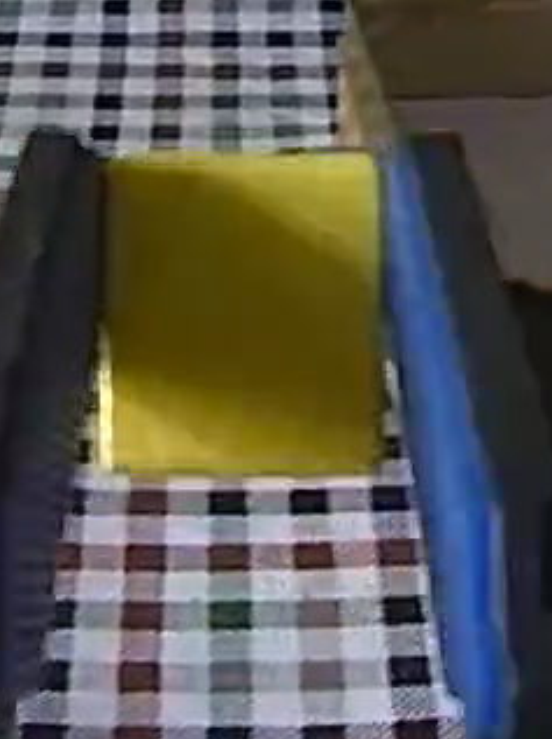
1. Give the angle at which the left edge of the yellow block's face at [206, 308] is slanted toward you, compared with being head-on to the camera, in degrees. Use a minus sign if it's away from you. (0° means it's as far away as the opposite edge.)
0
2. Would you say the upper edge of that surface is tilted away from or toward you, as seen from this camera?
Toward me
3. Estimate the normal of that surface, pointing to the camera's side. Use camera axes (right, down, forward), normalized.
x=0.05, y=0.45, z=-0.89
